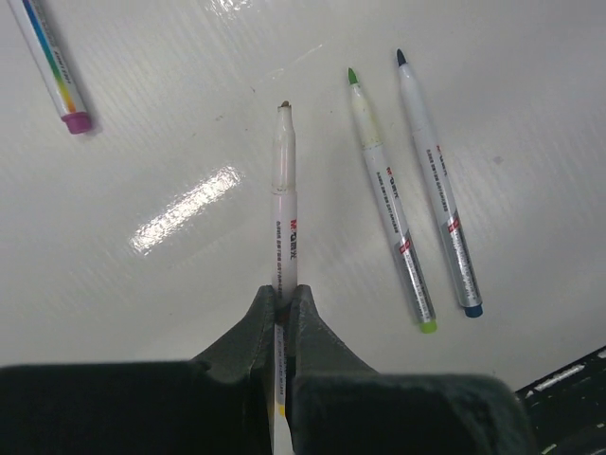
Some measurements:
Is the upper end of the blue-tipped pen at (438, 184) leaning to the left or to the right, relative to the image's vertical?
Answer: Left.
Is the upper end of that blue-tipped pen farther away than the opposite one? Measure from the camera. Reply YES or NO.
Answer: NO
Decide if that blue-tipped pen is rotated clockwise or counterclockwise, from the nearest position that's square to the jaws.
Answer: CCW.
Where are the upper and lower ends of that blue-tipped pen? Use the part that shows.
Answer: (398, 49) and (476, 317)
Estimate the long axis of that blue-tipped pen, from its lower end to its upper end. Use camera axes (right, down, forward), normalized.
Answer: x=-0.35, y=-0.92, z=-0.19
